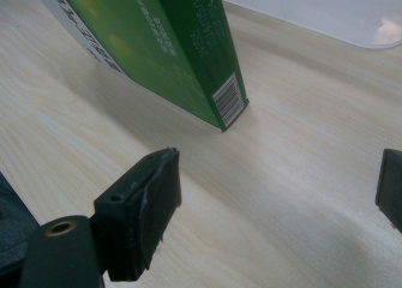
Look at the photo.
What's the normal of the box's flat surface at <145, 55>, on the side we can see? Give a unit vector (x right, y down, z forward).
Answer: x=-0.63, y=0.74, z=-0.22
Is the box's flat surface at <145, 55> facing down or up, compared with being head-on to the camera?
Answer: down
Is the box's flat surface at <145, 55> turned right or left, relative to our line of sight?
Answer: left
